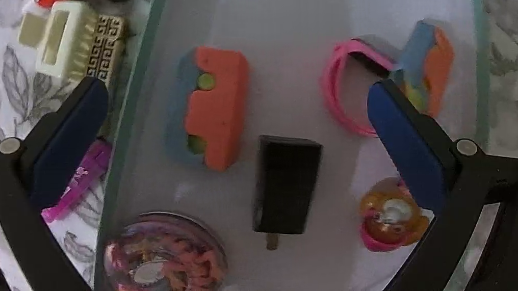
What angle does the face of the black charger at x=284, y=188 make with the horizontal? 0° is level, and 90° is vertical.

5°.

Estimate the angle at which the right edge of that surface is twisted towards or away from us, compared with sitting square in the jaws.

4° towards.

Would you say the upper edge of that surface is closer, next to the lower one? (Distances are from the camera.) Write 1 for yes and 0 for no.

1

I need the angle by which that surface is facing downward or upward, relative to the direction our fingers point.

37° up.

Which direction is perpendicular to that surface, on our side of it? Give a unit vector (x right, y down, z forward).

x=0.01, y=0.11, z=-0.99

